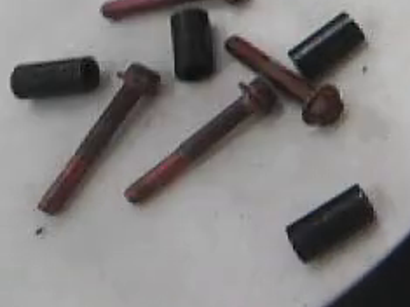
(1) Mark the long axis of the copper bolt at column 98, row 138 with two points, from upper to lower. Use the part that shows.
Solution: column 149, row 69 and column 45, row 212
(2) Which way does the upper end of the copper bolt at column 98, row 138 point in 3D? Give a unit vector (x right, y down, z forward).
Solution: x=0.51, y=-0.86, z=0.07
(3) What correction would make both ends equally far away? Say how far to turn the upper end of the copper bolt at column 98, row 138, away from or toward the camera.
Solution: Turn it 2° toward the camera.
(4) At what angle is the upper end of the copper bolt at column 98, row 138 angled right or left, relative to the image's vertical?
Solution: 36° right.
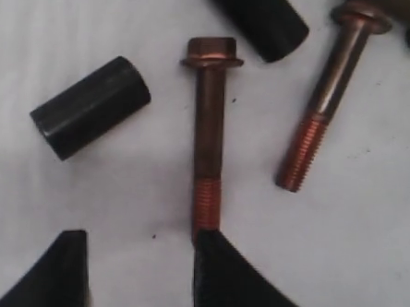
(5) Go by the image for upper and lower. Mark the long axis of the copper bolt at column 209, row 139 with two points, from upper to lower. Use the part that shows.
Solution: column 213, row 37 and column 206, row 241
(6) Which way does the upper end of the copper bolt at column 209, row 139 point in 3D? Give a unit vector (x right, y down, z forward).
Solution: x=0.03, y=-0.99, z=-0.15
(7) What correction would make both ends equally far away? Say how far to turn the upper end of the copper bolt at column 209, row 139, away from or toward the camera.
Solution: Turn it 7° away from the camera.
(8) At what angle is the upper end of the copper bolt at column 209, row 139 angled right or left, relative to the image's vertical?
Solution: 2° right.
